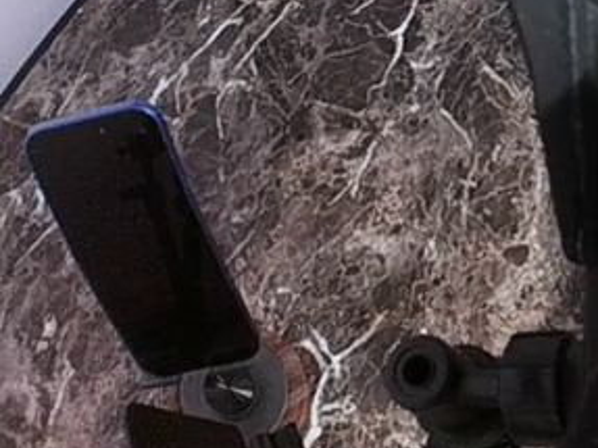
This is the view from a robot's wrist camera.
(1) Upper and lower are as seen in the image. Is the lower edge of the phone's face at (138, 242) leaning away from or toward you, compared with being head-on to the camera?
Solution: away from me
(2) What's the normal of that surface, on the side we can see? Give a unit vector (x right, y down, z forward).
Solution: x=0.02, y=0.56, z=-0.83
